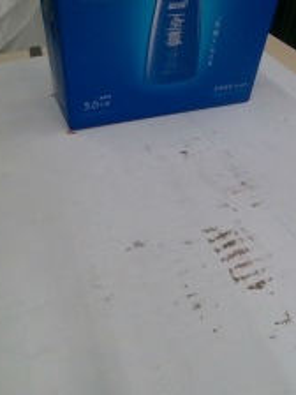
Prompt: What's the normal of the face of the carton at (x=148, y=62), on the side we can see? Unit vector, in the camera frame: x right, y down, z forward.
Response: [0.33, 0.64, -0.69]

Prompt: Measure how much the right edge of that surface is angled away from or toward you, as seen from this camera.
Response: 21 degrees away from me

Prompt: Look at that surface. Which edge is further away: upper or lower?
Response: the lower edge

